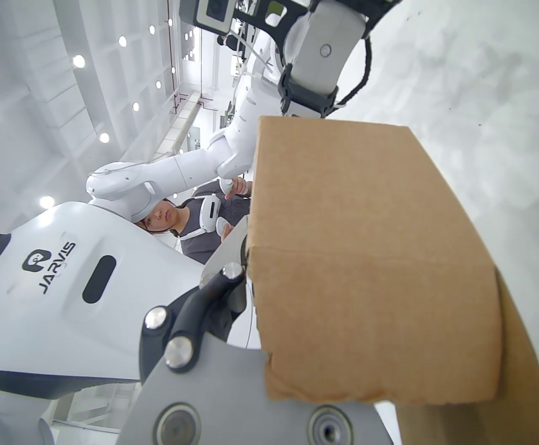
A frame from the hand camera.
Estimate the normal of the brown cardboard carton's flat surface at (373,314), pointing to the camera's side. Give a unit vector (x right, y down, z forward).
x=0.02, y=-0.30, z=-0.95

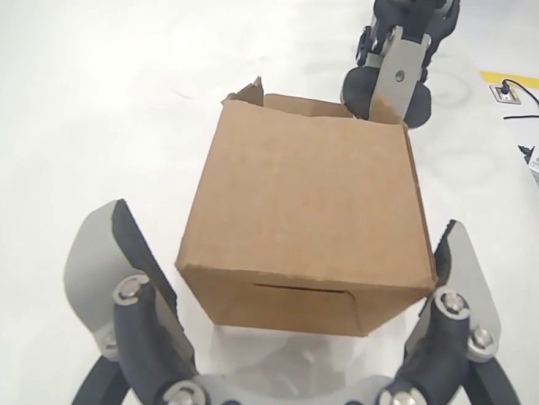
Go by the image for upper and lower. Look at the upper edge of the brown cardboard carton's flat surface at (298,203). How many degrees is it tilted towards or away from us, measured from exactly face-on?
36 deg away

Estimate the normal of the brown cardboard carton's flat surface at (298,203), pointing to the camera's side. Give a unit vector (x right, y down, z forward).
x=0.01, y=-0.58, z=-0.81

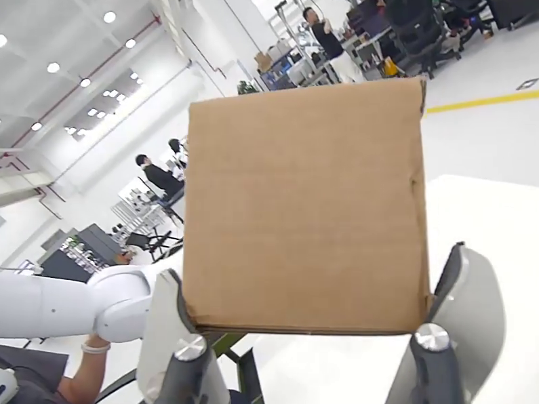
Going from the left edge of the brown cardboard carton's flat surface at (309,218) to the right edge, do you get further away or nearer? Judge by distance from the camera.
nearer

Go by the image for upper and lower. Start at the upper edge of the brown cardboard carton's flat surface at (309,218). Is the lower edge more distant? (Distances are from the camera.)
no

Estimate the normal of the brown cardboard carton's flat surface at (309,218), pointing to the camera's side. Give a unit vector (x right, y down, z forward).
x=-0.26, y=-0.26, z=-0.93

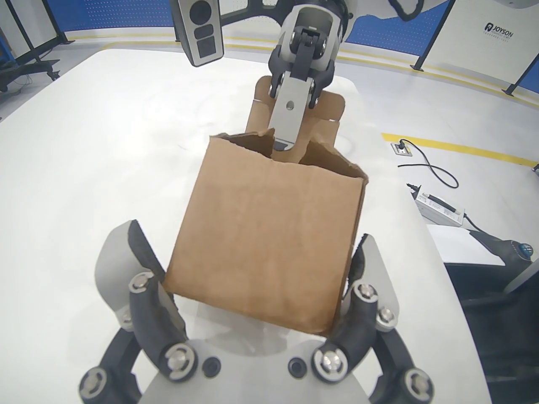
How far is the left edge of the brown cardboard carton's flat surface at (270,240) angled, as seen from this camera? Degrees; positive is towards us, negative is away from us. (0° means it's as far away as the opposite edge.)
2

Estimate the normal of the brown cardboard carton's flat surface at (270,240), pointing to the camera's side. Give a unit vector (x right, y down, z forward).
x=0.04, y=-0.27, z=-0.96

